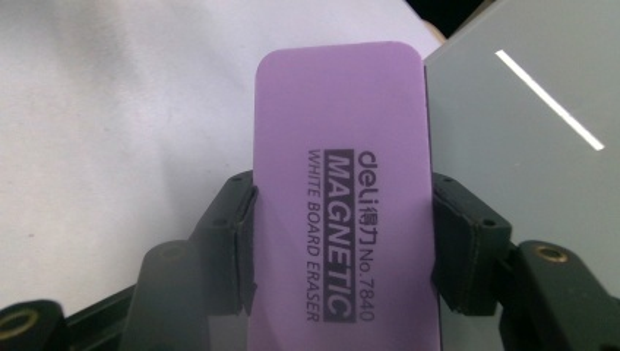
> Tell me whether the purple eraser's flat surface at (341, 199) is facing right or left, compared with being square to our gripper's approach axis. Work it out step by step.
Normal (right, down, forward): x=-0.15, y=-0.15, z=-0.98
Fingers: x=-0.01, y=-0.31, z=0.95
Result: Left
